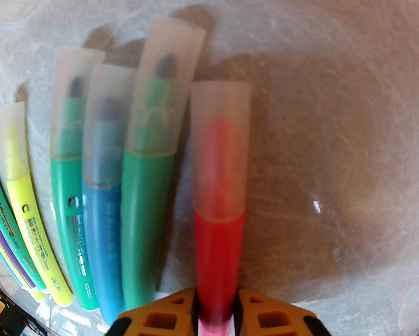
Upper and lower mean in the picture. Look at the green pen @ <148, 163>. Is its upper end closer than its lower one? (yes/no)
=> Yes.
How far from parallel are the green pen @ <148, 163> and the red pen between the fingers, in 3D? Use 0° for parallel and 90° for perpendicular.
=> 14 degrees.
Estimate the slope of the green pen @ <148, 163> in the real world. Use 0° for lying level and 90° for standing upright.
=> 2 degrees.
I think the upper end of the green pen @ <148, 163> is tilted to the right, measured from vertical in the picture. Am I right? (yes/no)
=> Yes.
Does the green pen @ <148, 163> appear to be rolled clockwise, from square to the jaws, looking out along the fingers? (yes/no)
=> Yes.
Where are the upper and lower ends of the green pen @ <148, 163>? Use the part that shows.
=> <180, 20> and <138, 310>
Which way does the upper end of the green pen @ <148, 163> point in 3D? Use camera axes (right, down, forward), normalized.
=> [0.23, -0.92, -0.31]
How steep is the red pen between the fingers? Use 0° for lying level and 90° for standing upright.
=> 1 degree.
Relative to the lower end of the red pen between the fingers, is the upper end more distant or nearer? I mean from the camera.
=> Nearer.
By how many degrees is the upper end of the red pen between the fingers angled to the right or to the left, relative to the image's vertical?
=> 1 degree right.
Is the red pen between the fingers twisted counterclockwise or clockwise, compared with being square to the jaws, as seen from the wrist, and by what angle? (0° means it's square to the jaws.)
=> 0 degrees.
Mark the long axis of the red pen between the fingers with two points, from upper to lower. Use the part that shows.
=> <219, 80> and <216, 329>
